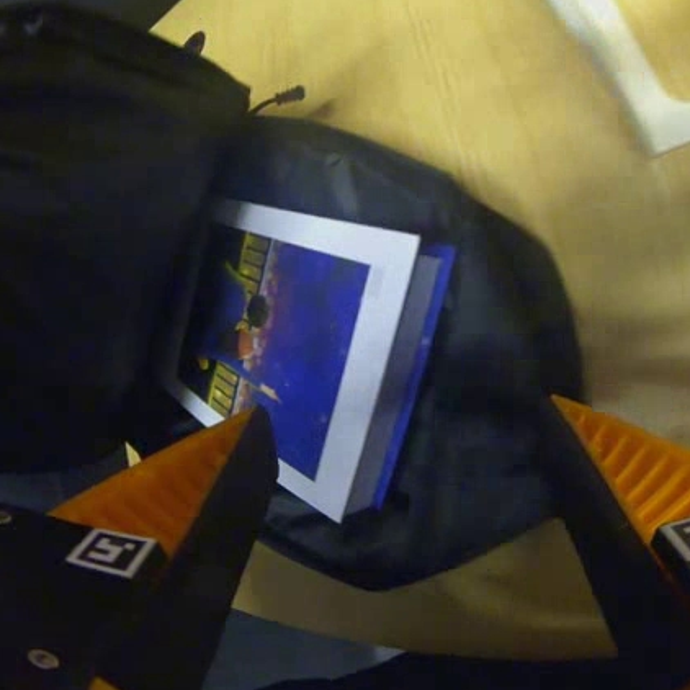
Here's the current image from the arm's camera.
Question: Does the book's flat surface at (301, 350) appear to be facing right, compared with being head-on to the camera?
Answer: No.

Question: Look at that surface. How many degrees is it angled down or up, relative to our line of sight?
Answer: 3 degrees down.

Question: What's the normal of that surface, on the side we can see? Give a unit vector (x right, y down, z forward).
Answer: x=-0.66, y=0.03, z=-0.75

